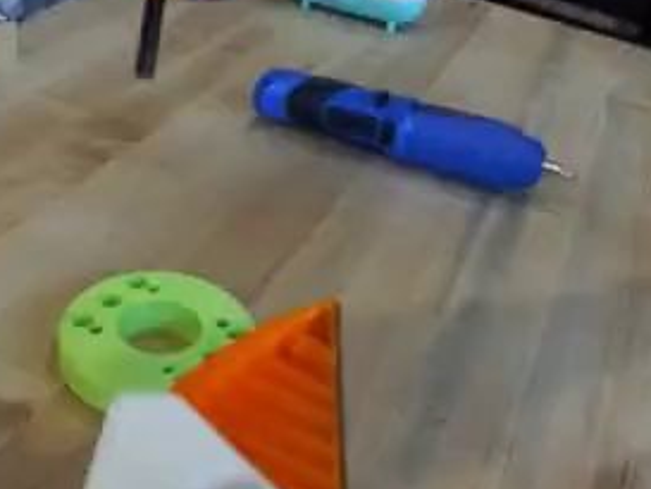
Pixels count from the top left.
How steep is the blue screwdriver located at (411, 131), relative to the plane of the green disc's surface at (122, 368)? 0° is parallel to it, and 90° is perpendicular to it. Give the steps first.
Ends: left (256, 85); right (567, 178)
Axis, right to left (right, down, forward): x=-0.93, y=-0.30, z=0.21
Other normal: x=0.16, y=-0.82, z=-0.56
Result: 1°

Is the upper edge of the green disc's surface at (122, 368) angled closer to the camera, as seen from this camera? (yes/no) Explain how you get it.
Normal (right, down, forward): x=0.16, y=-0.82, z=-0.56
Result: no

